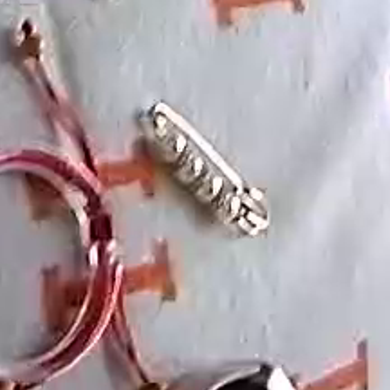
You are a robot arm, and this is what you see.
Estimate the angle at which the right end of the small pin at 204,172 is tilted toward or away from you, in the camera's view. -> 27 deg away from me.
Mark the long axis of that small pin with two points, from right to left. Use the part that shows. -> 264,233 and 142,112
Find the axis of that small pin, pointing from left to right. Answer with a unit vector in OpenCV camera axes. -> [0.66, 0.59, 0.46]
